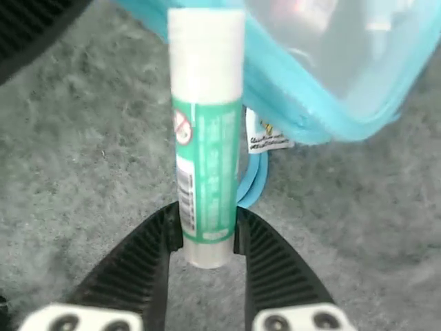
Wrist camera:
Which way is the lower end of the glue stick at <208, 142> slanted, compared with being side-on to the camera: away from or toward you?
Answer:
away
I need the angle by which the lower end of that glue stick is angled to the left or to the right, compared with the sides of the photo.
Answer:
0 degrees
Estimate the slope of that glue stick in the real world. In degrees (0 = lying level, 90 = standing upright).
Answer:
12 degrees
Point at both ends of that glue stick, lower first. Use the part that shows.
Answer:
<208, 268> and <208, 8>
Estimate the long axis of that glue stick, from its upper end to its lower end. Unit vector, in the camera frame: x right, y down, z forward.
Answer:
[-0.02, 0.89, 0.45]
